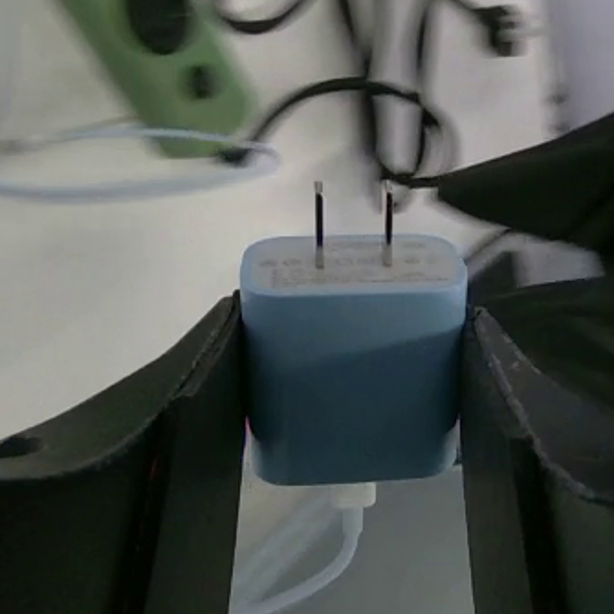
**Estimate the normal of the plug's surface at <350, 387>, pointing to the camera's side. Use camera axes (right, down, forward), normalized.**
x=-0.01, y=0.45, z=-0.89

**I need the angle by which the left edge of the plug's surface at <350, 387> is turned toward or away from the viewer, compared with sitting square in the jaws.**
toward the viewer by 6°

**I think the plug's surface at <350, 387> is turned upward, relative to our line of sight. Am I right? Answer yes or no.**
no

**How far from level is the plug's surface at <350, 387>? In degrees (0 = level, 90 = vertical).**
48°

